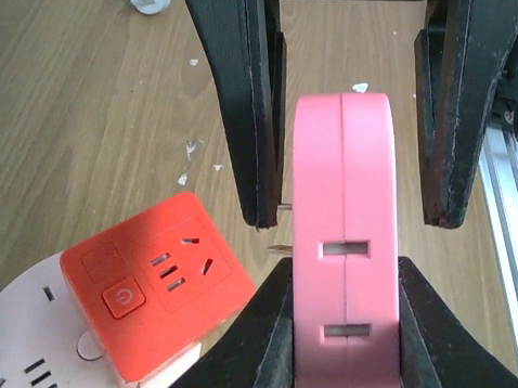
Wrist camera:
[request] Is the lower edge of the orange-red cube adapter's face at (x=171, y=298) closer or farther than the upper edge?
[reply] closer
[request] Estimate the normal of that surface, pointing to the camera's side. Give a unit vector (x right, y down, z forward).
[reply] (0.24, -0.41, -0.88)
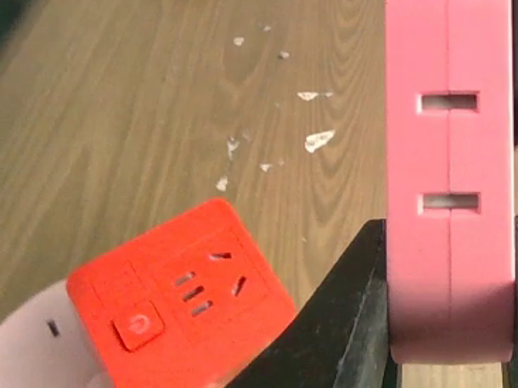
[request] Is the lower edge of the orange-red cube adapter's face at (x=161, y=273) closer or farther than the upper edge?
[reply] closer
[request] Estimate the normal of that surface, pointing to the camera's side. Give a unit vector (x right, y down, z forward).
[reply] (0.10, -0.43, -0.90)
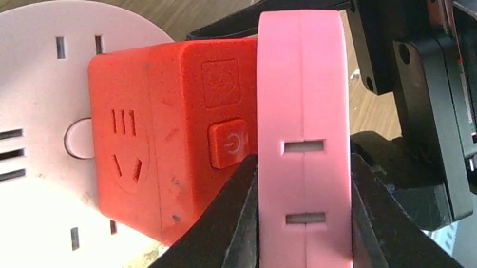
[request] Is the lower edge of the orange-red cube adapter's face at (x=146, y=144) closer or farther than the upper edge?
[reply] farther
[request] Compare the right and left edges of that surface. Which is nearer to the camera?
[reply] right
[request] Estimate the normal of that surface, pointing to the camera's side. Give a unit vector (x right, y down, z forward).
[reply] (-0.76, 0.20, -0.62)
